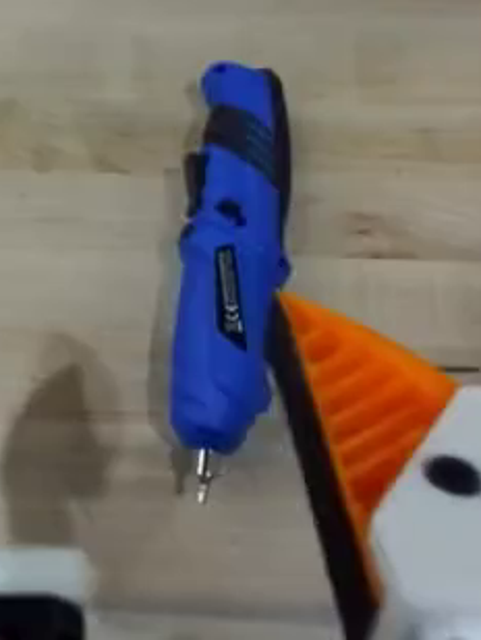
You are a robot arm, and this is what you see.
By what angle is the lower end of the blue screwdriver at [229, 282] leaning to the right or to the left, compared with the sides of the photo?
left by 7°

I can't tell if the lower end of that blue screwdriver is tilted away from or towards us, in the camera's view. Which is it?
towards

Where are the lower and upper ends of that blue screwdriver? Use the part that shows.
[203, 502] and [255, 64]

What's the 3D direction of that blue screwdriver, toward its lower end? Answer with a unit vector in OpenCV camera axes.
x=-0.11, y=0.96, z=-0.25

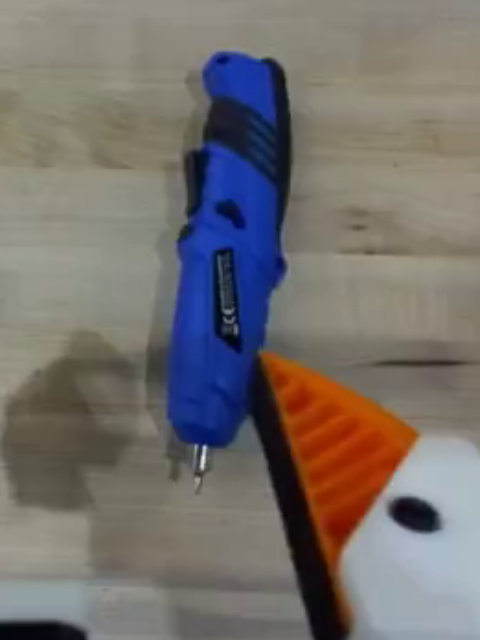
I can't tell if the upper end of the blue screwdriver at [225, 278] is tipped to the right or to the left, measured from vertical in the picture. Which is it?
right

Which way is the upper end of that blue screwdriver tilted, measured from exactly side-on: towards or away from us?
away

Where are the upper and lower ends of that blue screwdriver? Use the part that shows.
[258, 53] and [193, 491]

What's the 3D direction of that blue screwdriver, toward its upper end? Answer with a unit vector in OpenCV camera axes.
x=0.13, y=-0.98, z=0.17

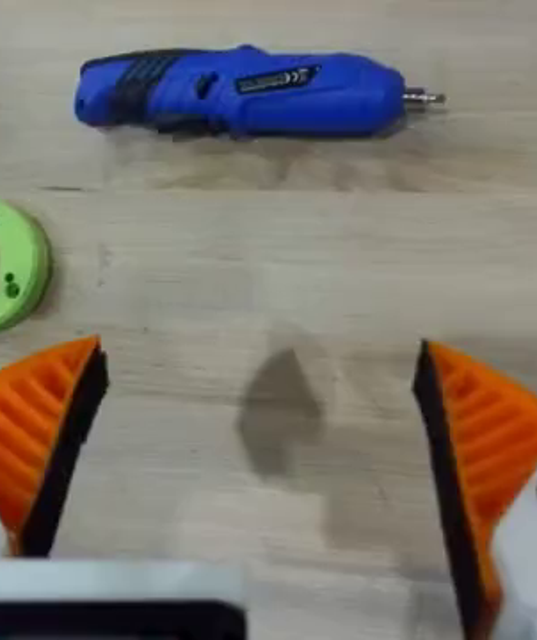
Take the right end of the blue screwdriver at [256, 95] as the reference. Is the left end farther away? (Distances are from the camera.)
yep

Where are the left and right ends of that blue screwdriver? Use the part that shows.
[72, 87] and [441, 103]

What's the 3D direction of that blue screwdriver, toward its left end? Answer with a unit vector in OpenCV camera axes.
x=-0.97, y=-0.12, z=0.19

